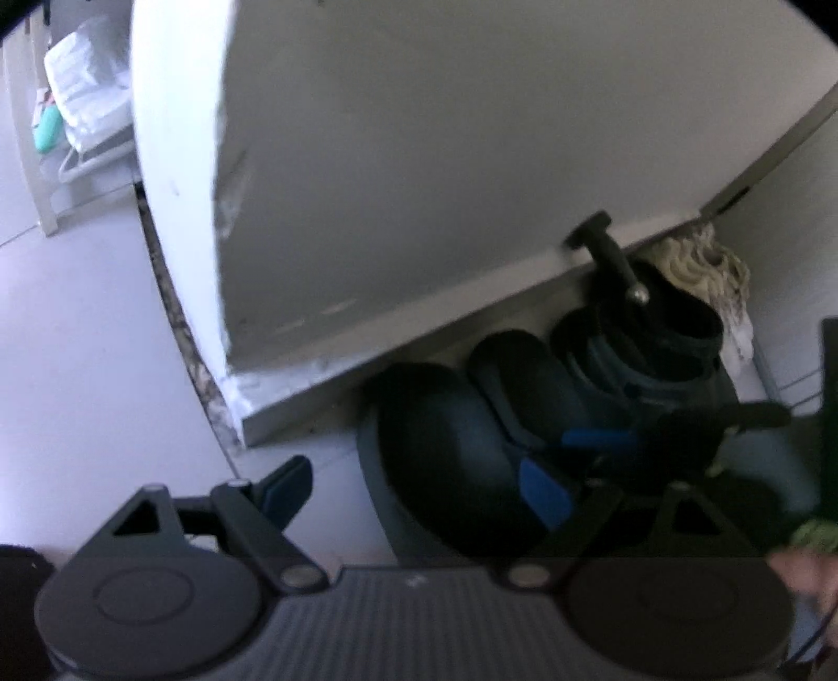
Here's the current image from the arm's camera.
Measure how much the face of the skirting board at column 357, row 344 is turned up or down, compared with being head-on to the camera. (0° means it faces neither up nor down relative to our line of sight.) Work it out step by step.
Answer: Normal (right, down, forward): [0.54, -0.14, -0.83]
Result: up by 8 degrees
